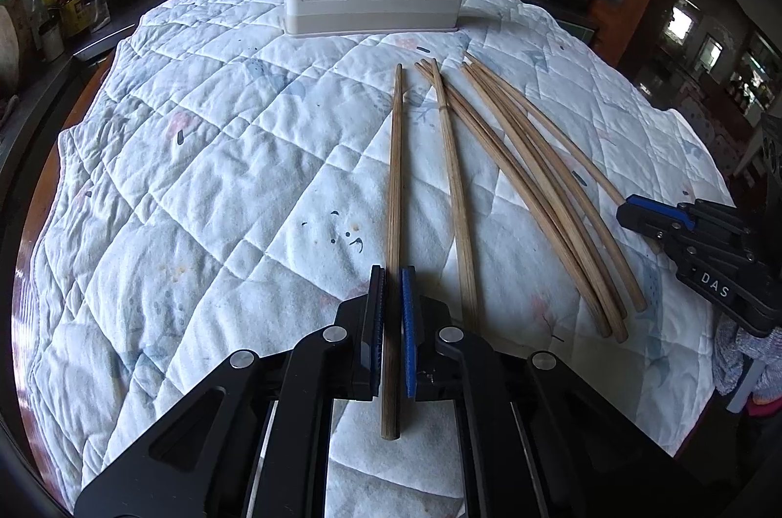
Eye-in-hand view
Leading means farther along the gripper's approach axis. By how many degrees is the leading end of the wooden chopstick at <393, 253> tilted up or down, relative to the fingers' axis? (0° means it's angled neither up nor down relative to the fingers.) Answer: Up by 40 degrees.
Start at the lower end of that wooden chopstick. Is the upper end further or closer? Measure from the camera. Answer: Further.
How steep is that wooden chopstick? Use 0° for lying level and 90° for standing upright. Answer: 1 degree.
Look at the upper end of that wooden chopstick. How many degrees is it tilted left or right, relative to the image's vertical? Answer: Right by 1 degree.
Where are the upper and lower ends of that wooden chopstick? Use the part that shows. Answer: <398, 64> and <388, 439>
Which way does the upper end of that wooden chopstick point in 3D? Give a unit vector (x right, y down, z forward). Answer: [0.03, -0.92, 0.40]
